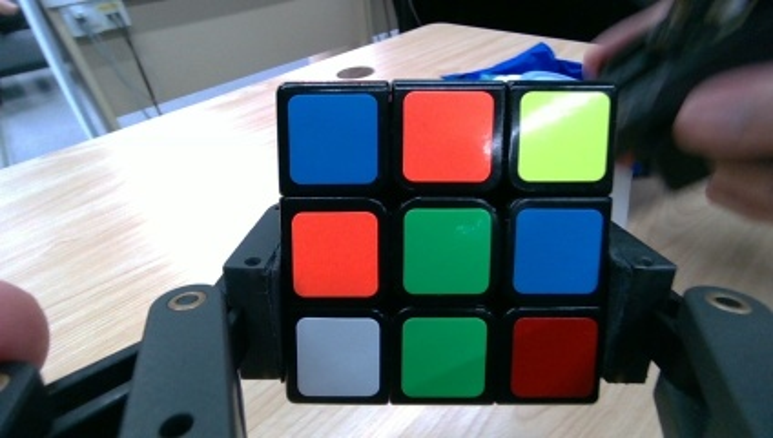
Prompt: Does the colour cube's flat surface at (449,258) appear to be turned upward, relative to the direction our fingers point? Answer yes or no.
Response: Yes

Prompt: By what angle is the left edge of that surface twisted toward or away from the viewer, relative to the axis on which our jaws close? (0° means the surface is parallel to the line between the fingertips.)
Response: Away by 3°

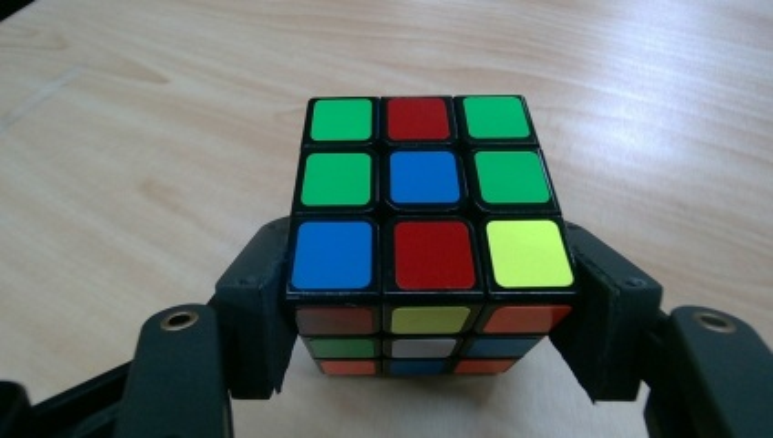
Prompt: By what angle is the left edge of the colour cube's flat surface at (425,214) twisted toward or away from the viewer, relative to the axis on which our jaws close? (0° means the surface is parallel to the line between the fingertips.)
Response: Away by 1°

